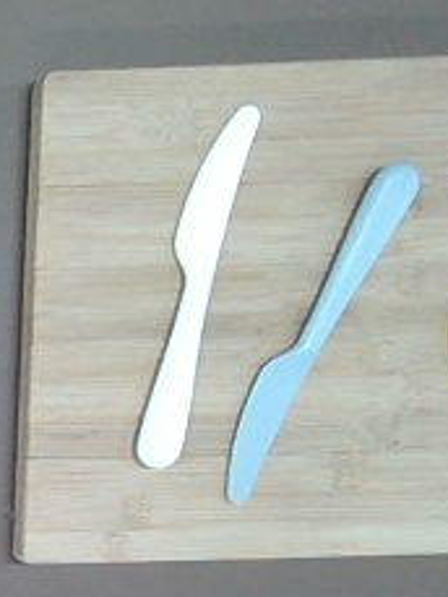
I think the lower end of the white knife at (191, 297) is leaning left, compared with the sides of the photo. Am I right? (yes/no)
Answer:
Yes
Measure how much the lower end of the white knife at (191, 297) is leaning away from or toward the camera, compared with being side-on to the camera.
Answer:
9 degrees toward
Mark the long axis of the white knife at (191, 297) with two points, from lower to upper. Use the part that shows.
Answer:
(156, 468) and (231, 105)
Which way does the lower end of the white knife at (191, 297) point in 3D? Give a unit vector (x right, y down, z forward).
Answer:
[-0.13, 0.98, -0.15]
